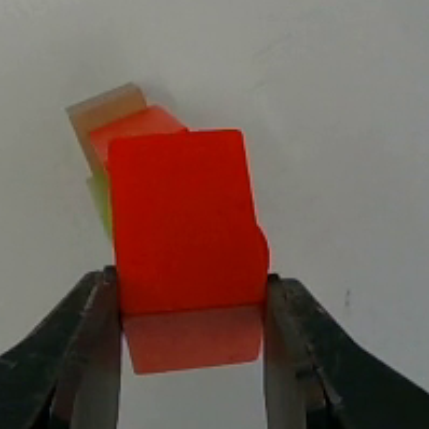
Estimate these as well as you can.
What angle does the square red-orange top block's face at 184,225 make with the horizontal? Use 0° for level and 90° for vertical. 34°
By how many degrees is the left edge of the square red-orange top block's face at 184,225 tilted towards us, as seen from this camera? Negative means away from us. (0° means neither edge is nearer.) 4
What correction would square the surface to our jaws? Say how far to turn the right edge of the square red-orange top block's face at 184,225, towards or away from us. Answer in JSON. {"turn": "towards", "degrees": 5}
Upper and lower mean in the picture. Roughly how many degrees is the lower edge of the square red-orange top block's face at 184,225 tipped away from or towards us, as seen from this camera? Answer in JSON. {"direction": "towards", "degrees": 20}
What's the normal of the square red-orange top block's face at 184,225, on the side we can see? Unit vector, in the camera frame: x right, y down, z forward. (0.09, -0.35, -0.93)
